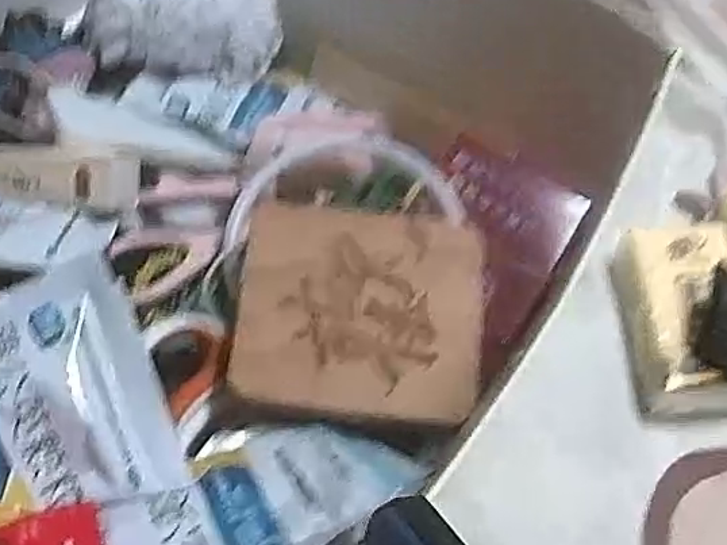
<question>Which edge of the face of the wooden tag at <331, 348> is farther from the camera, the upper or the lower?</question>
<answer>The upper edge</answer>
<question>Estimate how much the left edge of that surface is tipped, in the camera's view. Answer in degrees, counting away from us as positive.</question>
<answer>-4</answer>
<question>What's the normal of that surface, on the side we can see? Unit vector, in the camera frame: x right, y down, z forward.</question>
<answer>[0.10, -0.37, -0.92]</answer>
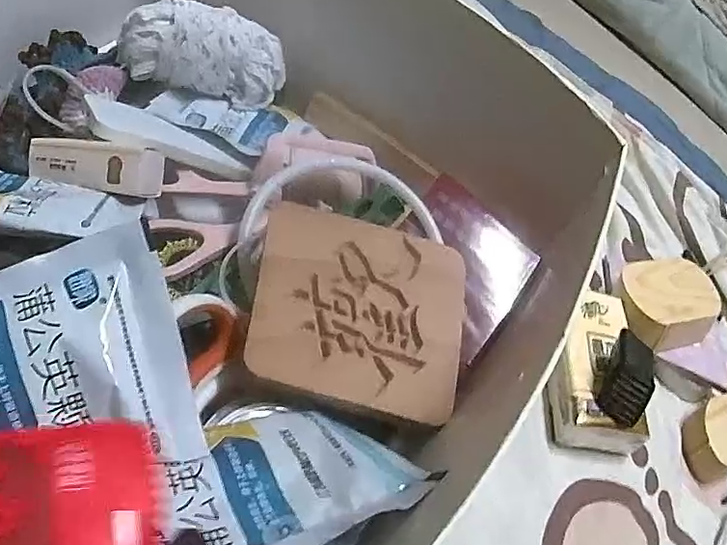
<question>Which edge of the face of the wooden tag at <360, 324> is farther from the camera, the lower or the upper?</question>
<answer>The upper edge</answer>
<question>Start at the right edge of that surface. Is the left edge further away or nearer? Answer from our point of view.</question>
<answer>Nearer</answer>
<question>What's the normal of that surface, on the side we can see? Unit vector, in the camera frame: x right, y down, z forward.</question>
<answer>[0.27, -0.37, -0.89]</answer>
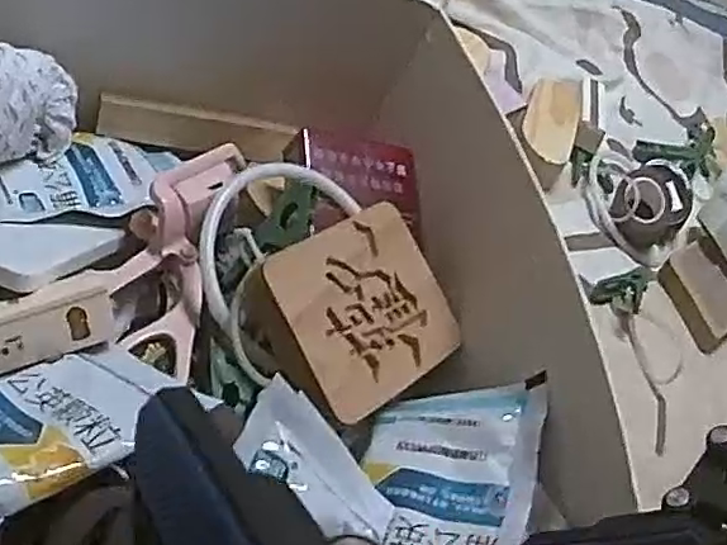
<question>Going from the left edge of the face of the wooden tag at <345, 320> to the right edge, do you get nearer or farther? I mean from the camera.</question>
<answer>Farther</answer>
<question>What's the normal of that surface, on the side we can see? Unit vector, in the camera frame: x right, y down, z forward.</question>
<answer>[0.58, -0.39, -0.71]</answer>
